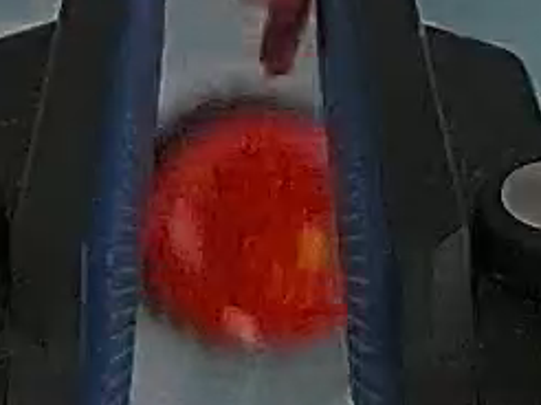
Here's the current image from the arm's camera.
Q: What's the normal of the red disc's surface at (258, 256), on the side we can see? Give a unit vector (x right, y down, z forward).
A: x=0.04, y=0.17, z=-0.98
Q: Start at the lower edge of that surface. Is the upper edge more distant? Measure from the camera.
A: No.
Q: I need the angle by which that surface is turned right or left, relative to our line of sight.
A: 2° right.
